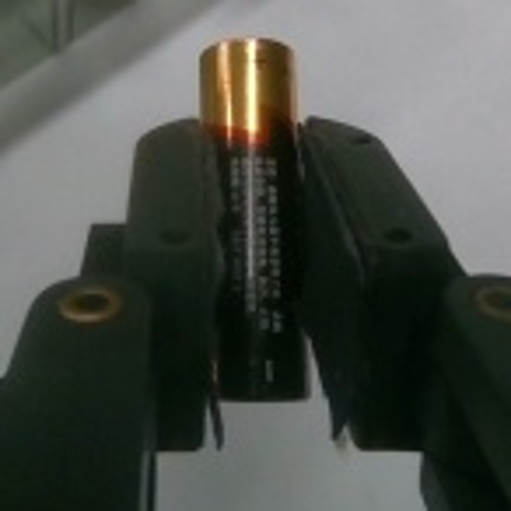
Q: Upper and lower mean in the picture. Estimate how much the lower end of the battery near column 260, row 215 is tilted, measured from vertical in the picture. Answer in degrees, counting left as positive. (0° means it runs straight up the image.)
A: -2
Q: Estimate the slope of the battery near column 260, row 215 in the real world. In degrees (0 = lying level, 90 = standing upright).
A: 6°
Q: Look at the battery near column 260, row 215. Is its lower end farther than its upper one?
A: no
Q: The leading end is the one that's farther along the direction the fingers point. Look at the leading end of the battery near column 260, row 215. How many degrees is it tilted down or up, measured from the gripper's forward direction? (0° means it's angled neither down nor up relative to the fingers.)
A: up by 56°
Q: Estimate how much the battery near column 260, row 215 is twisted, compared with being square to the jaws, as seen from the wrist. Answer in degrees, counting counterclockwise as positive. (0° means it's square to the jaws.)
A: 0
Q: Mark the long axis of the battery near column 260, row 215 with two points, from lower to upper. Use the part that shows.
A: column 267, row 400 and column 254, row 39
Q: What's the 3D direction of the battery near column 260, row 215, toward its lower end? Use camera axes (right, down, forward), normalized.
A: x=0.03, y=0.99, z=-0.13
